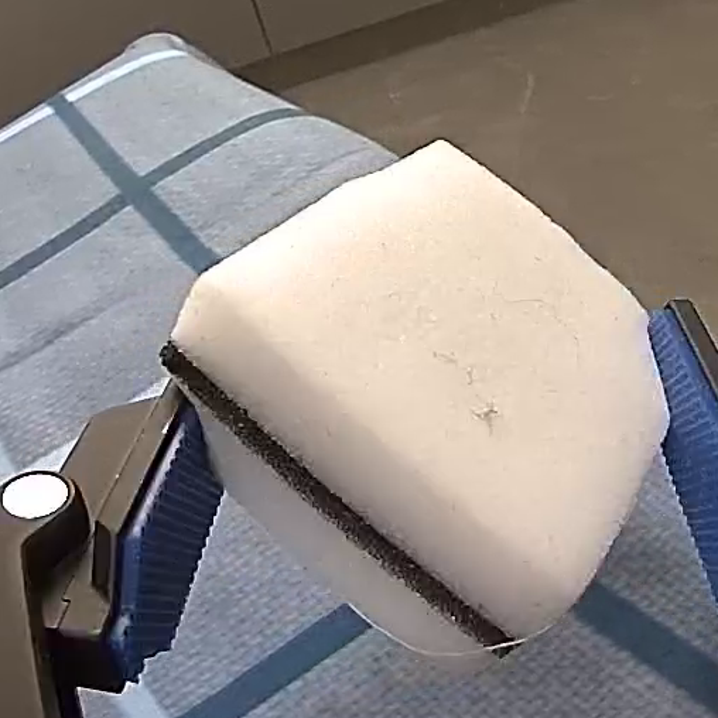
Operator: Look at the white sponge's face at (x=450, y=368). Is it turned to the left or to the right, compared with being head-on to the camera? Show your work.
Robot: Normal (right, down, forward): (0.34, -0.47, -0.81)
Result: Right.
